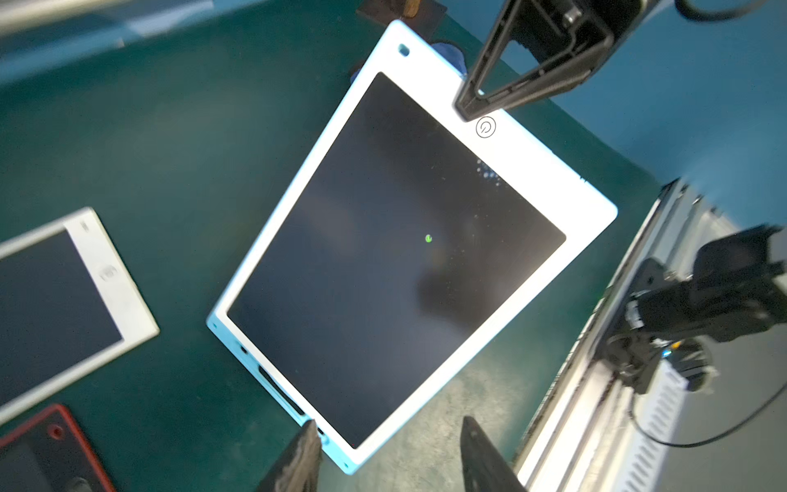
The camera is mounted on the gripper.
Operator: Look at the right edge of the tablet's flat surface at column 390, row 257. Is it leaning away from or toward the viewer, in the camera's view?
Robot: Toward.
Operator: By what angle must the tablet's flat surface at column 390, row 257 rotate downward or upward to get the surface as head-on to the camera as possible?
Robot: Turn it up by 11°.
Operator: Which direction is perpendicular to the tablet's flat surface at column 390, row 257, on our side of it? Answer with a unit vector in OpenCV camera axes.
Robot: (-0.24, 0.14, -0.96)
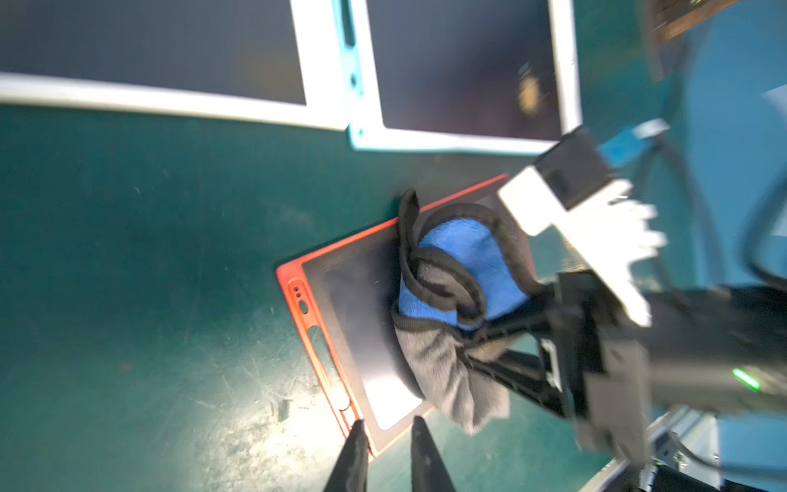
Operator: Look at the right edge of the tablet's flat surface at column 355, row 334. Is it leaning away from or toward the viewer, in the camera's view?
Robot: Away.
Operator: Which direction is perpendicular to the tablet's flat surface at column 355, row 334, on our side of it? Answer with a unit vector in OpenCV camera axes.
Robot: (0.46, -0.04, -0.89)
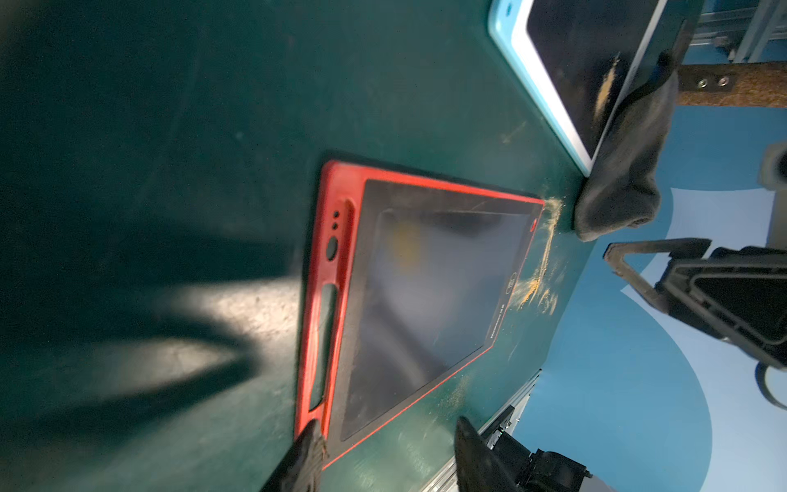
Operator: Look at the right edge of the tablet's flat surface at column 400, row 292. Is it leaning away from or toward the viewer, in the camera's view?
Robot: Away.
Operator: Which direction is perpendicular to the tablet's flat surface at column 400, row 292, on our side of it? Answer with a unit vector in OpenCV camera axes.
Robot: (0.68, 0.36, -0.64)
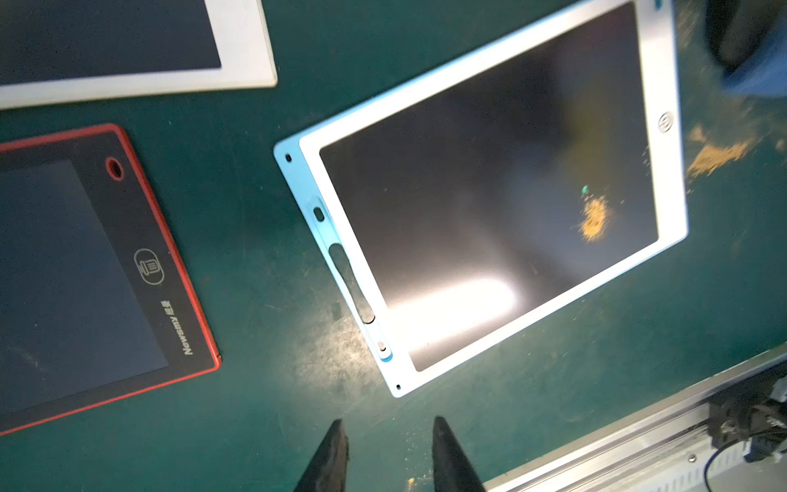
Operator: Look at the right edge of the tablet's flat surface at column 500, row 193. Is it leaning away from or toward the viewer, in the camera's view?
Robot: Away.
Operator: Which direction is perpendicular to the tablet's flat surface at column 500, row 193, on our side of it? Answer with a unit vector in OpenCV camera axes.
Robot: (0.20, 0.20, -0.96)
